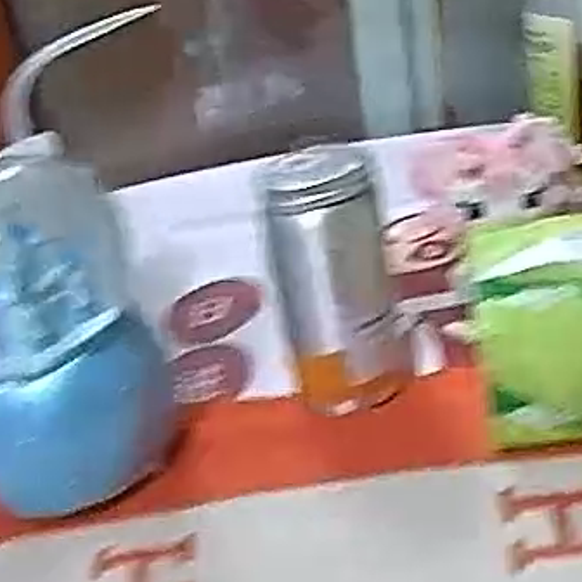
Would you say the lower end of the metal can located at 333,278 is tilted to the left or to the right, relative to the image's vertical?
To the right
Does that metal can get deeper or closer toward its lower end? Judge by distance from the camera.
Deeper
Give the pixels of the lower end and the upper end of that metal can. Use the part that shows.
356,409 and 314,147
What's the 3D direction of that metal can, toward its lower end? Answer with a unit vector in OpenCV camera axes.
[0.19, 0.92, 0.35]
